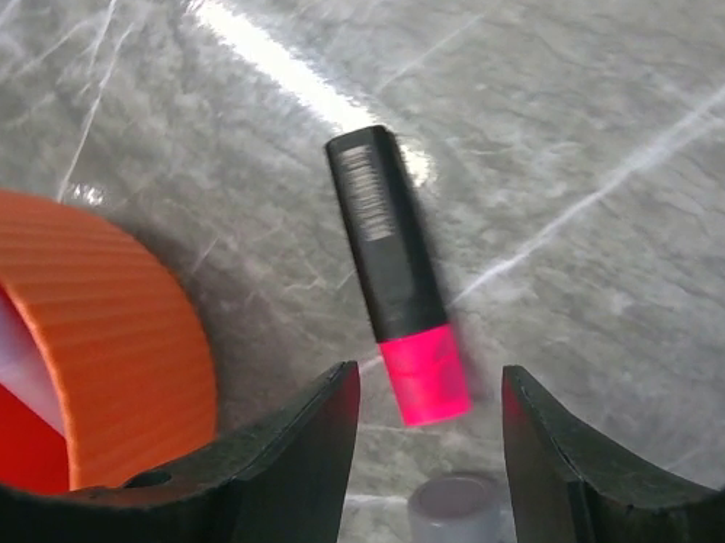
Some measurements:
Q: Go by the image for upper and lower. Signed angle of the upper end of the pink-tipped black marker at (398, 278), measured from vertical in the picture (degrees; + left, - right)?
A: 18
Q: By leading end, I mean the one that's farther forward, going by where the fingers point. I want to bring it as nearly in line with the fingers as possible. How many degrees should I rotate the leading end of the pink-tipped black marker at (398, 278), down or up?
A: turn it 42° down
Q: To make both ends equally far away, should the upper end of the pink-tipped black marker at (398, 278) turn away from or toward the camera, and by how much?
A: turn it 3° toward the camera
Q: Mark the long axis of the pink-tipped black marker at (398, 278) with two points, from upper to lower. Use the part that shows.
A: (350, 131) and (444, 421)
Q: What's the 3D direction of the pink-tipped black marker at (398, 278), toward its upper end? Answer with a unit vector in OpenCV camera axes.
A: x=-0.30, y=-0.95, z=0.07
